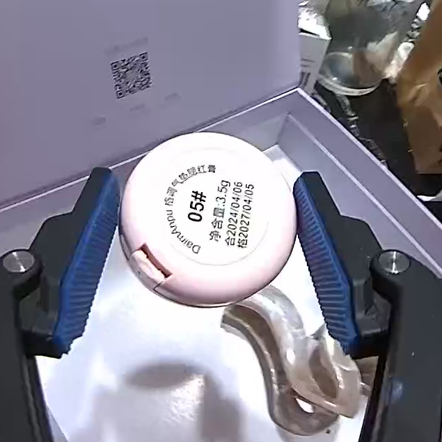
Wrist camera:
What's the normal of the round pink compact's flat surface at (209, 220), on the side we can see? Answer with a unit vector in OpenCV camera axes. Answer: (0.21, -0.28, -0.94)
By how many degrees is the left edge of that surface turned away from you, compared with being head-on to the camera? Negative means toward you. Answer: -11
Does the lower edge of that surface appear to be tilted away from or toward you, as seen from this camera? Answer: toward
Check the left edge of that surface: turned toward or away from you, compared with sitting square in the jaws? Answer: toward
